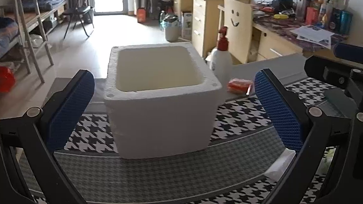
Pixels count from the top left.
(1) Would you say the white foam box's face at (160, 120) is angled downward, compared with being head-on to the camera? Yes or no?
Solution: Yes.
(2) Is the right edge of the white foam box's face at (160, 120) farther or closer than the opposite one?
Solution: Farther.
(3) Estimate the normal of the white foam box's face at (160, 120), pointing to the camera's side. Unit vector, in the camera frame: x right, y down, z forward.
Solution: (0.27, 0.66, -0.70)
